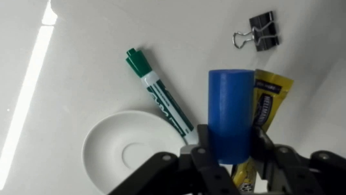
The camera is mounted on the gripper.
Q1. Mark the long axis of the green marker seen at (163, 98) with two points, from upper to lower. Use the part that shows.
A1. (130, 49) and (195, 144)

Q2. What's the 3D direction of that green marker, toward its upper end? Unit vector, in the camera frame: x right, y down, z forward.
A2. (-0.55, -0.82, -0.14)

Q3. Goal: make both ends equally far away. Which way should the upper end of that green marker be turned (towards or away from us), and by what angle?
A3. Turn it away from us by 7 degrees.

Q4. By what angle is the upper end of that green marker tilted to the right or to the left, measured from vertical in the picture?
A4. Left by 34 degrees.

